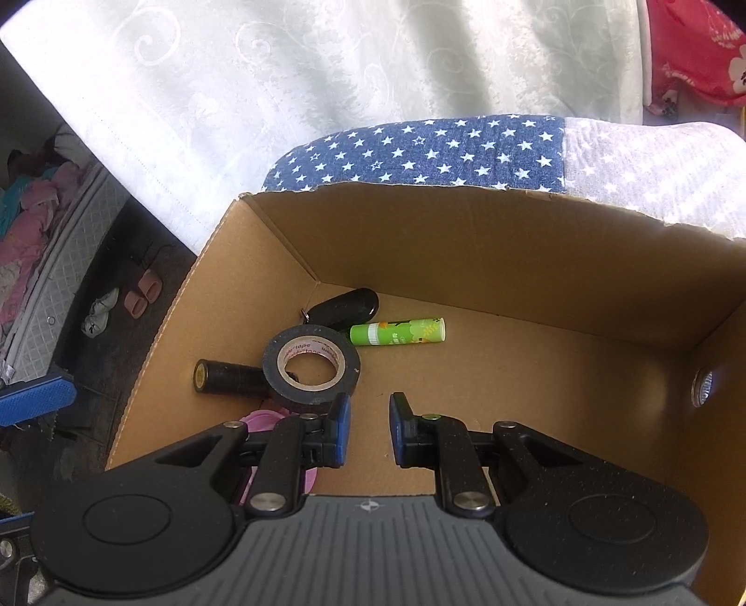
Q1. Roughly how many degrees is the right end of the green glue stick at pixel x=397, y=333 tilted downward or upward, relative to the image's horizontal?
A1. Upward by 5 degrees.

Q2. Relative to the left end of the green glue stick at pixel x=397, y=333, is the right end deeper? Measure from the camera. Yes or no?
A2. No.

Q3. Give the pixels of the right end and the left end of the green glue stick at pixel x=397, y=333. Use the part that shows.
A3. x=445, y=329 and x=349, y=337

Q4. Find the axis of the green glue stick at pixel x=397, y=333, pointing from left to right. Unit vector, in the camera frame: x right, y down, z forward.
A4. (0.94, -0.11, -0.31)

